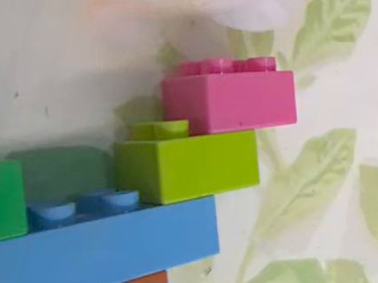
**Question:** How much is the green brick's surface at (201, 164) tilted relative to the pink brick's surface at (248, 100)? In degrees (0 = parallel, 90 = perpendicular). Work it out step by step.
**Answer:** Normal (right, down, forward): (0.44, 0.01, -0.90)
Other normal: (0.42, -0.02, -0.91)
Result: 2 deg

